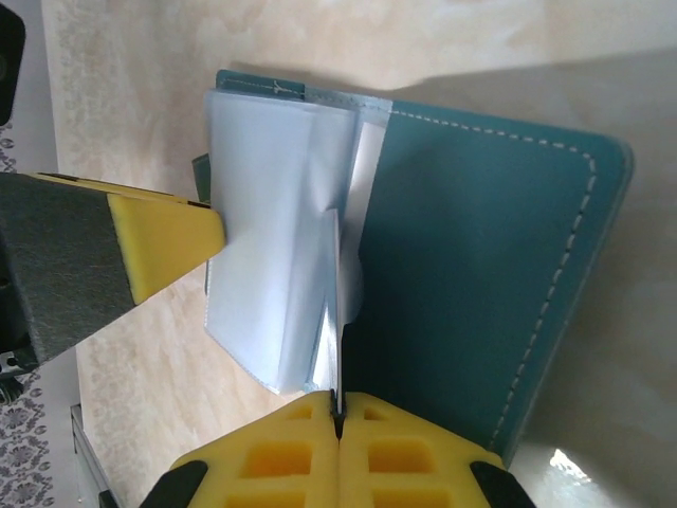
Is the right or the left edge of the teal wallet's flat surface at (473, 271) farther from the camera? left
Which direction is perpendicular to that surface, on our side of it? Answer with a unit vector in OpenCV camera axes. x=-0.77, y=0.04, z=-0.64
